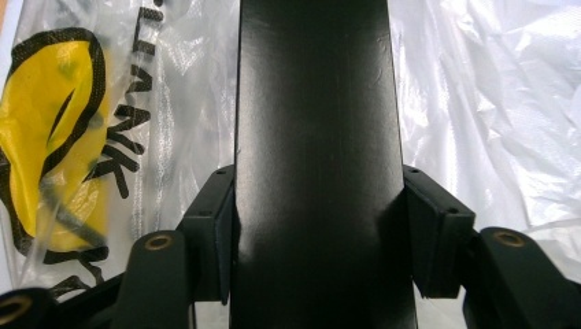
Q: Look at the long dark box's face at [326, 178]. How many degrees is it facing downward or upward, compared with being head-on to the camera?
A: Upward by 11 degrees.
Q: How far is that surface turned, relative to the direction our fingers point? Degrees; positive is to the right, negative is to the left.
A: 1
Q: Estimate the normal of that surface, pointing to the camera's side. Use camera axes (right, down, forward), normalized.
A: x=0.02, y=-0.24, z=-0.97
